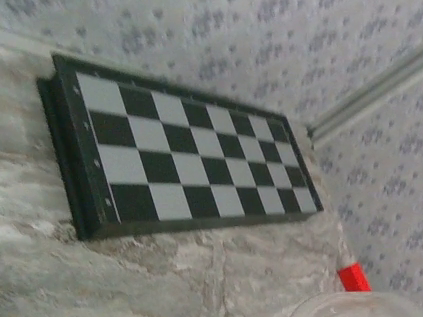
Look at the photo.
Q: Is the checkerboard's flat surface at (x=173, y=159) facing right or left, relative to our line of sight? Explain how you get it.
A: Normal (right, down, forward): [0.59, -0.49, -0.63]
Result: right
